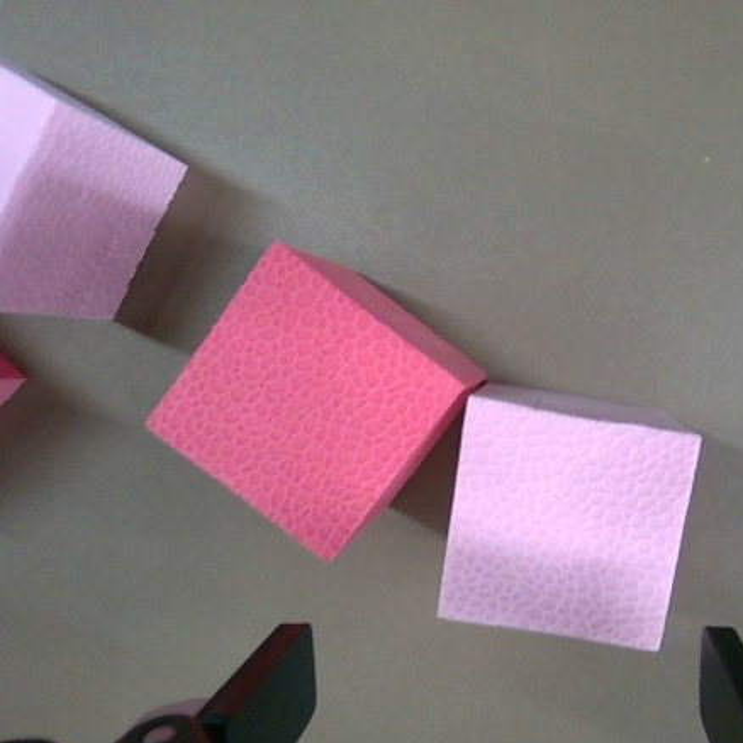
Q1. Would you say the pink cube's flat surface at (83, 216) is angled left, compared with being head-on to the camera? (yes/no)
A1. No.

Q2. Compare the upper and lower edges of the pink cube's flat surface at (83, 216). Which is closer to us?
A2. Upper.

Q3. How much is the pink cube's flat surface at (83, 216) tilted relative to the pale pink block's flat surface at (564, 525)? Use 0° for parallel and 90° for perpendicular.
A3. 89°.

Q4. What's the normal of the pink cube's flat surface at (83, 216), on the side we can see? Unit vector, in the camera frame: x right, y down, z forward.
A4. x=0.84, y=0.49, z=-0.21

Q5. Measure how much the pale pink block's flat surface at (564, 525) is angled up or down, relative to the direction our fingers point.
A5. Down by 1°.

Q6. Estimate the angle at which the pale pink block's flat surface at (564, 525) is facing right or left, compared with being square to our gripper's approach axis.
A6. Right by 1°.

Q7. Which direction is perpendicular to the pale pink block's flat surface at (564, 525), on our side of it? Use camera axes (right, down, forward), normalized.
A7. x=-0.25, y=0.05, z=-0.97

